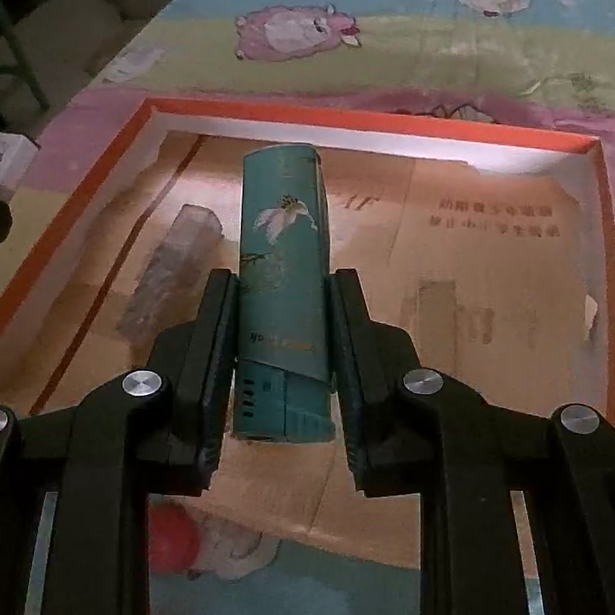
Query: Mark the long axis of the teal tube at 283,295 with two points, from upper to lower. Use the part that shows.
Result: 283,144 and 284,444
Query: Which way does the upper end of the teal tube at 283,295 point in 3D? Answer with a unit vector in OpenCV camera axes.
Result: x=-0.03, y=-0.94, z=0.35
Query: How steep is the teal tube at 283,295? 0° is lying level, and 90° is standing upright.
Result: 10 degrees.
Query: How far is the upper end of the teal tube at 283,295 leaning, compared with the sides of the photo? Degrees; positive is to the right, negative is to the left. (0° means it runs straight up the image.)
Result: 0
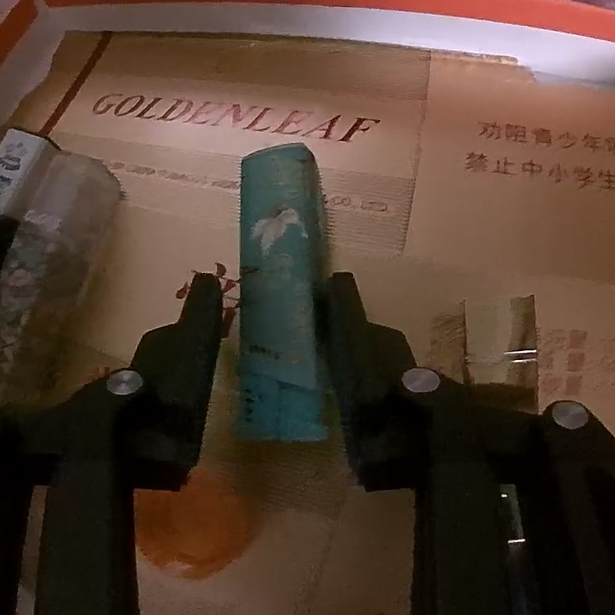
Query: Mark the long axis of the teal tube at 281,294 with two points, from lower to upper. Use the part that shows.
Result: 280,443 and 282,144
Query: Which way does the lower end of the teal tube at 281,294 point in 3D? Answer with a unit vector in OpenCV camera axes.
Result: x=0.01, y=0.97, z=-0.24
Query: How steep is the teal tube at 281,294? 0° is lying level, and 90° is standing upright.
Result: 5 degrees.
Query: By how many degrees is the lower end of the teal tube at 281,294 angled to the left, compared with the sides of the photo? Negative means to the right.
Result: 0
